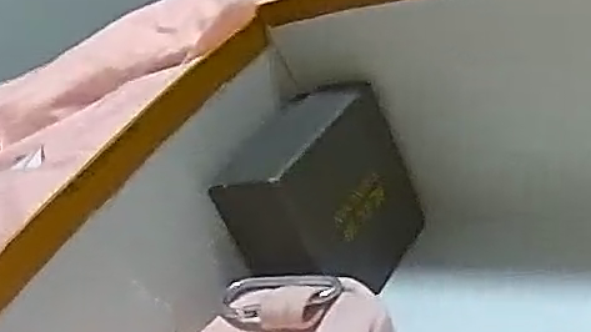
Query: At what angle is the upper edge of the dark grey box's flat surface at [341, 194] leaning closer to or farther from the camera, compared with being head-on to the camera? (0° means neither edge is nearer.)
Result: Farther by 5 deg
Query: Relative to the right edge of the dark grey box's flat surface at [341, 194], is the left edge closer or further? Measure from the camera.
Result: Closer
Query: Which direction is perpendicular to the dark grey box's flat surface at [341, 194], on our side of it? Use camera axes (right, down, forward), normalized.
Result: x=0.77, y=-0.08, z=-0.63
